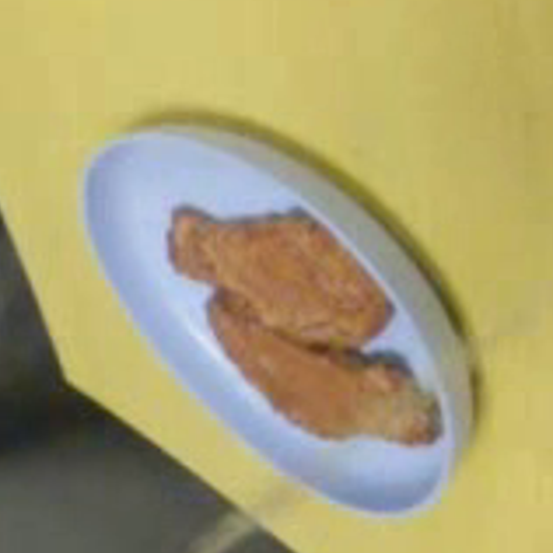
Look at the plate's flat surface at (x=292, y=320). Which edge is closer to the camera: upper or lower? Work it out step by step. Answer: Normal (right, down, forward): x=-0.72, y=0.47, z=-0.51
Result: The upper edge
